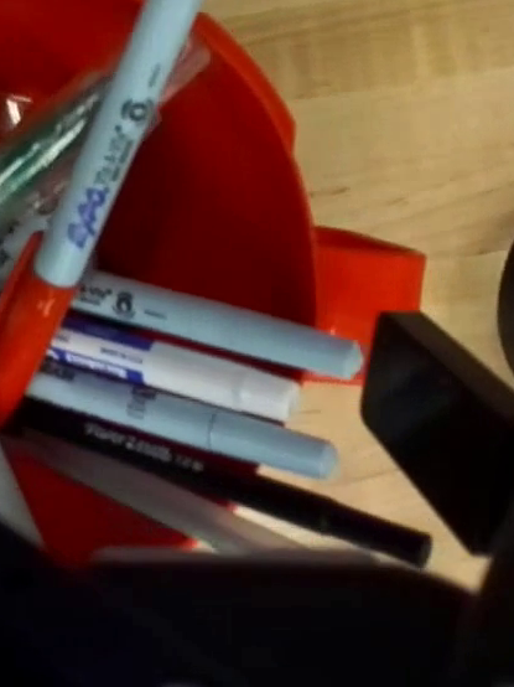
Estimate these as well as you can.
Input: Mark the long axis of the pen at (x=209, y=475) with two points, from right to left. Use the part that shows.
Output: (x=429, y=553) and (x=18, y=408)
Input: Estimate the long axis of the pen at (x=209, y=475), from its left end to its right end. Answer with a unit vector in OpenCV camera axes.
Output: x=0.91, y=0.22, z=-0.35
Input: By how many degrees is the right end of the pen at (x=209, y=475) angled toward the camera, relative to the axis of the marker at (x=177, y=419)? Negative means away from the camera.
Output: 3
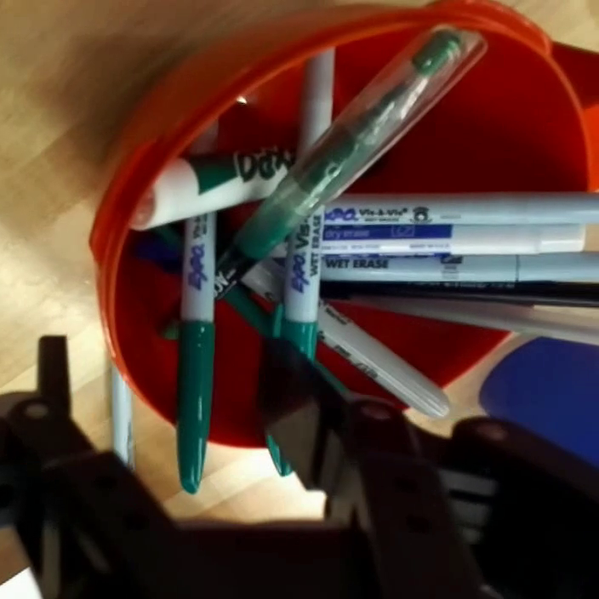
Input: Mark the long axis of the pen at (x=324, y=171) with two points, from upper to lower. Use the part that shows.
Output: (x=468, y=26) and (x=208, y=287)
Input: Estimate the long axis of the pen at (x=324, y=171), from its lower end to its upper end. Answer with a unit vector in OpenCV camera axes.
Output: x=0.63, y=-0.55, z=-0.55
